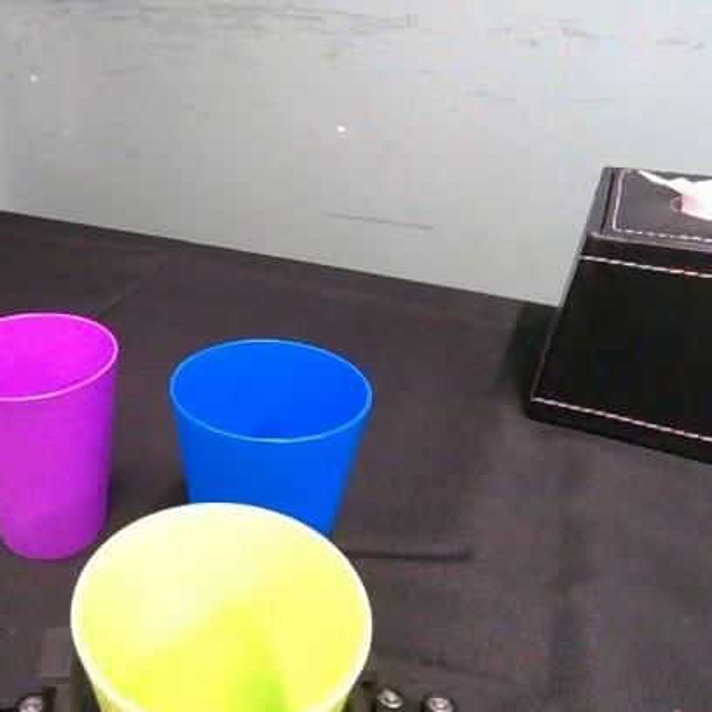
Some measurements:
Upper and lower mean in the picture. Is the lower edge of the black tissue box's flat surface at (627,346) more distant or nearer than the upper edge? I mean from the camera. More distant
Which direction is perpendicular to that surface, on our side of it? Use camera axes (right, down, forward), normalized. [-0.30, 0.43, -0.85]
